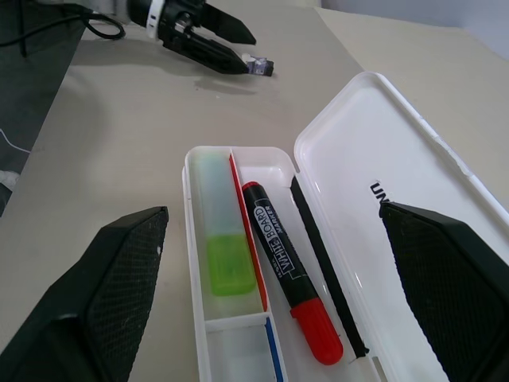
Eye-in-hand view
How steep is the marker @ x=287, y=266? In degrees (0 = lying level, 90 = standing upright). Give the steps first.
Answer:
Ends: upper x=248, y=182; lower x=333, y=363
Axis, lower to upper (right, down, forward): (-0.36, -0.75, 0.55)
Up: (0.17, -0.66, -0.74)
Result: 2 deg
